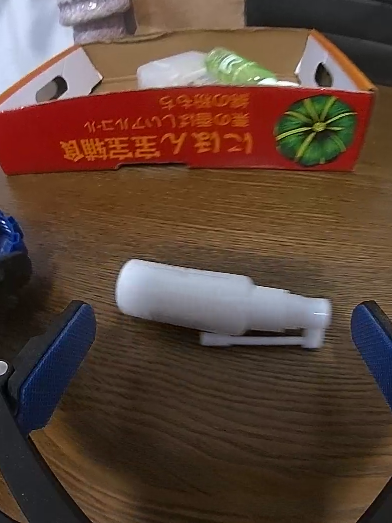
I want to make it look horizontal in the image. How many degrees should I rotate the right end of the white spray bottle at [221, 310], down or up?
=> Turn it 12° up.
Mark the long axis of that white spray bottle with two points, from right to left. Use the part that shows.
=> [329, 329] and [115, 282]
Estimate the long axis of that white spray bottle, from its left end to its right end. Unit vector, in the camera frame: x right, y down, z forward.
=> [0.97, 0.23, -0.06]
